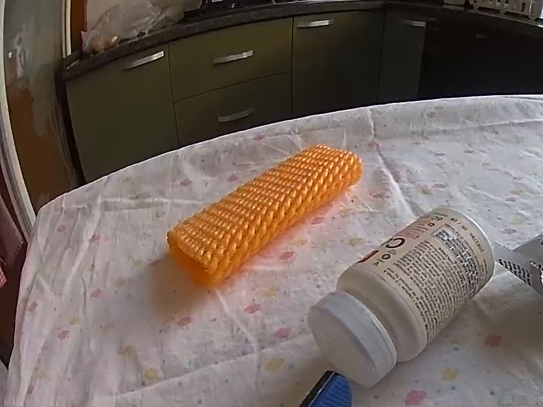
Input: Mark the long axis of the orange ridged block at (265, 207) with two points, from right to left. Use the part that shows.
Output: (356, 151) and (181, 270)
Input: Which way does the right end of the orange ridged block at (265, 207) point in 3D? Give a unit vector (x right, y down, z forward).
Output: [0.74, -0.46, 0.49]
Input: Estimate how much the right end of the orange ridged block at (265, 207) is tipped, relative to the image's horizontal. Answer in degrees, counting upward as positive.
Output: 34
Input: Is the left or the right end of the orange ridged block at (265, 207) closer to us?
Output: Left.
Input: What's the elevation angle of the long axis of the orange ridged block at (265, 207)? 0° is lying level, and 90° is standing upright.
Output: 0 deg.
